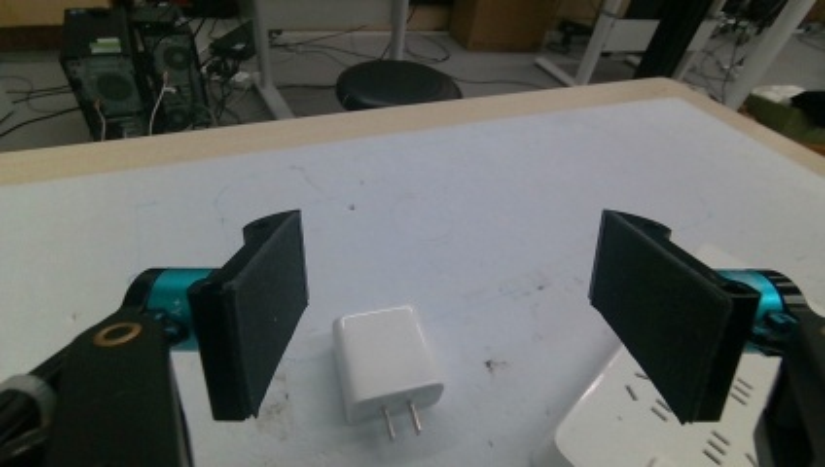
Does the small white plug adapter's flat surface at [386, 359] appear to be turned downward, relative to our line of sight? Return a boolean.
false

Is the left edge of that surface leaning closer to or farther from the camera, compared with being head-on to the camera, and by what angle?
4 deg closer

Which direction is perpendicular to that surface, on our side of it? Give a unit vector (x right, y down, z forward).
x=0.11, y=-0.71, z=-0.70

